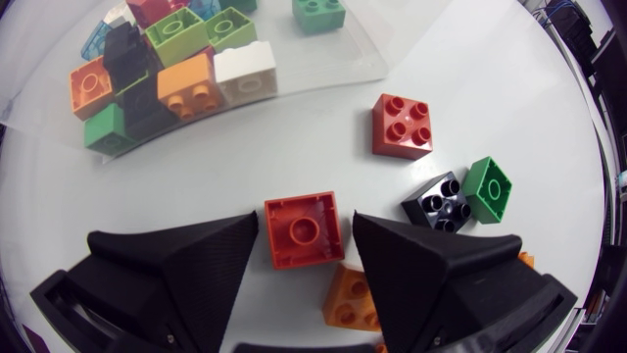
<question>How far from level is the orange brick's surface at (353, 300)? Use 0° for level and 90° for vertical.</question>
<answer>2°.</answer>
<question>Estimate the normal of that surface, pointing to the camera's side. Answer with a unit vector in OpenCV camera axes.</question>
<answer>x=0.05, y=-0.18, z=-0.98</answer>
